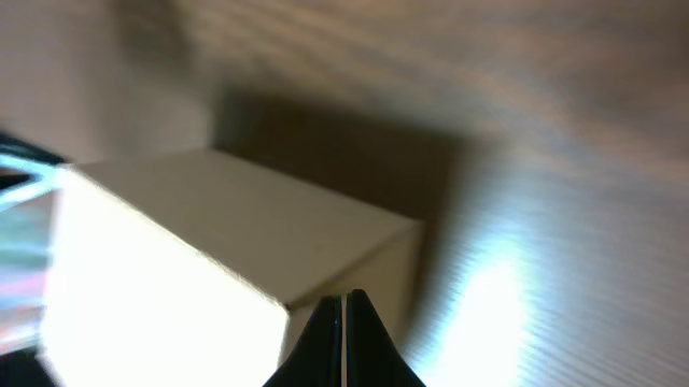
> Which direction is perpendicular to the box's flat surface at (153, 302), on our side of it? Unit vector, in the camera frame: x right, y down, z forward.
[-0.56, 0.09, -0.83]
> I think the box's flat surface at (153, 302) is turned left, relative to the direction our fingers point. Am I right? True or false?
True
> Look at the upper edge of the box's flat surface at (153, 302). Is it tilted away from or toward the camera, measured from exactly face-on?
Toward the camera
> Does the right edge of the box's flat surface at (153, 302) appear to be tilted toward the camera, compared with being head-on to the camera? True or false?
True
